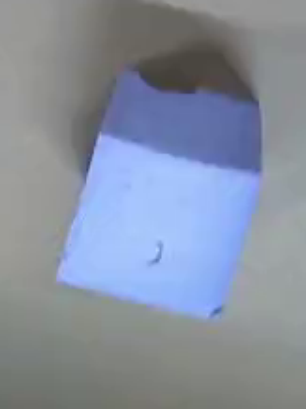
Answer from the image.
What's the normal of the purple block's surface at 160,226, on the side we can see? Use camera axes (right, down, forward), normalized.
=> [-0.11, 0.38, -0.92]
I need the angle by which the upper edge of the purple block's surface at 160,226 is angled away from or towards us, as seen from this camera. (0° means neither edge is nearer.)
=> towards us by 24 deg
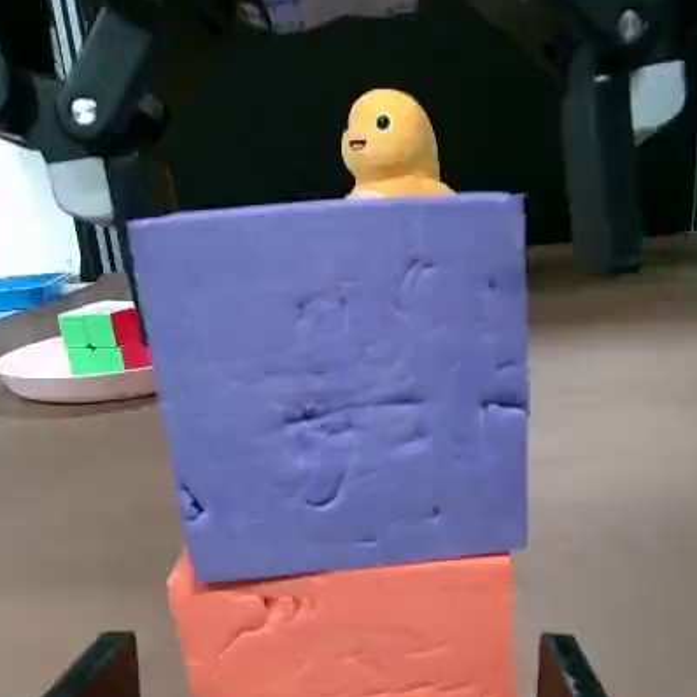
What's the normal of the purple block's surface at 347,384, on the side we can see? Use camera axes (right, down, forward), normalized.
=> [0.01, 0.15, -0.99]
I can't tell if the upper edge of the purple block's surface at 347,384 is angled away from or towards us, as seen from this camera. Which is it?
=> towards us
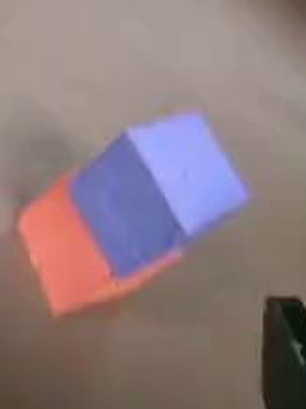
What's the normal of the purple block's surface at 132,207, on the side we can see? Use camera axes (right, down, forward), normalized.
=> [-0.64, 0.27, -0.72]
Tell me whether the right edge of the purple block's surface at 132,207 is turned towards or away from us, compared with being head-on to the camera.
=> towards us
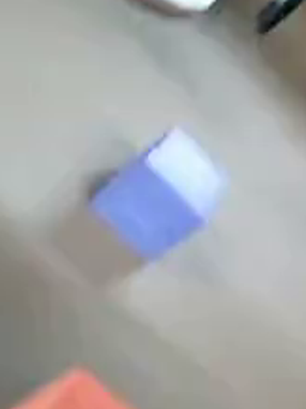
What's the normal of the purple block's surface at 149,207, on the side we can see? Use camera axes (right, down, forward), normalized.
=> [-0.38, 0.52, -0.77]
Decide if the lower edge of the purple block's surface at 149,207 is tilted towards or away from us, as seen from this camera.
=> away from us
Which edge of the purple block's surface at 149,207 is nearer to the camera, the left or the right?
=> the right edge
